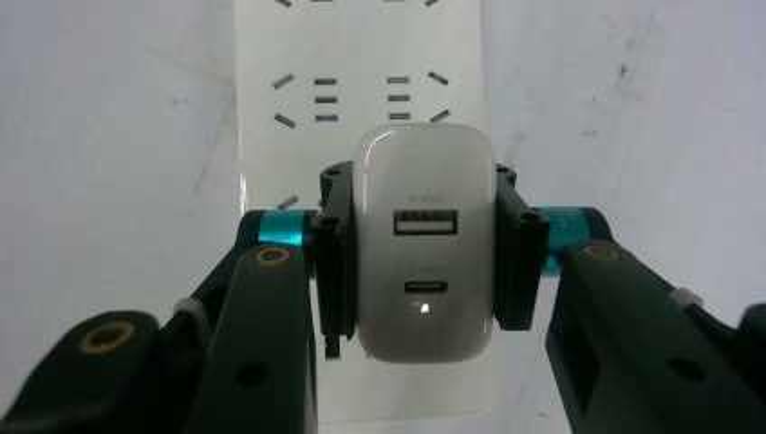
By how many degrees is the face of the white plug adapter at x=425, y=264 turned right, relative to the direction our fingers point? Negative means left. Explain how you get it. Normal (right, down, forward): (-0.03, 0.13, -0.99)
Fingers: (-0.01, -0.31, 0.95)
Result: -2
